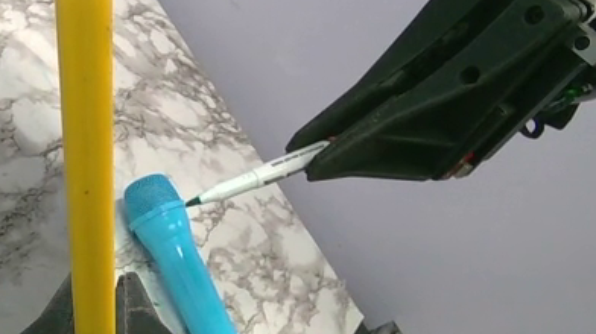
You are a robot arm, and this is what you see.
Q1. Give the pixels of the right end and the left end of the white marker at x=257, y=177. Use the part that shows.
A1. x=331, y=146 and x=186, y=207

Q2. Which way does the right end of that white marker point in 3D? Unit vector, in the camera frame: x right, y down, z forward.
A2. [0.81, -0.35, 0.47]

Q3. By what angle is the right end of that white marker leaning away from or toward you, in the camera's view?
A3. 25° away

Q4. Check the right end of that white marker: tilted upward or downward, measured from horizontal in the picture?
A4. Up

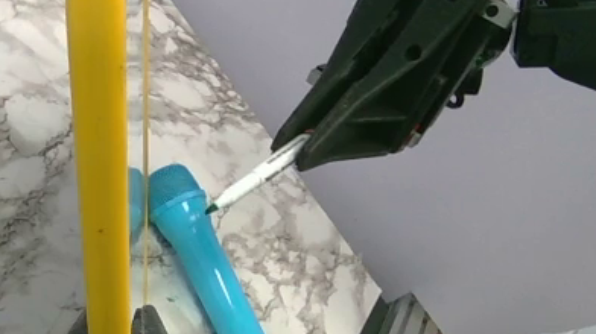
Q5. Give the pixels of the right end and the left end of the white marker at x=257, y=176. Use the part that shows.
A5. x=310, y=137 and x=206, y=214

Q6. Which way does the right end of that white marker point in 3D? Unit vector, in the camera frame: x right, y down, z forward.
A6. [0.62, -0.48, 0.62]

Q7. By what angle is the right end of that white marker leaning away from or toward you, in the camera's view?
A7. 35° away

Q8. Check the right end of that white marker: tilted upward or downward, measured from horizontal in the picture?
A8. Up

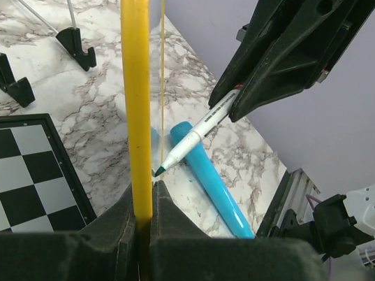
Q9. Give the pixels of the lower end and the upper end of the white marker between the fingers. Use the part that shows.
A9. x=155, y=176 and x=241, y=89

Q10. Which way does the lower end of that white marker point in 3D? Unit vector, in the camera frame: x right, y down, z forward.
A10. [-0.66, 0.66, -0.36]

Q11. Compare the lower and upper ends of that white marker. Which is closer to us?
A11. Lower

